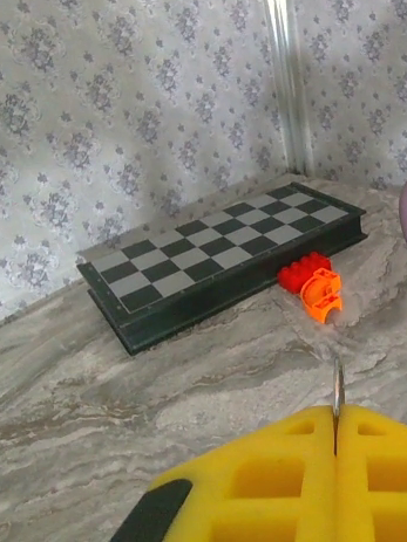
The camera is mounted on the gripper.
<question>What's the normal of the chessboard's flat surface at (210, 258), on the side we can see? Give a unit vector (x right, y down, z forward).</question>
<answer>x=-0.23, y=-0.84, z=-0.50</answer>
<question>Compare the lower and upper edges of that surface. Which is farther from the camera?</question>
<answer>upper</answer>
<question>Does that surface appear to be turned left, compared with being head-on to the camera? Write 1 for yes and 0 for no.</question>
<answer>1</answer>
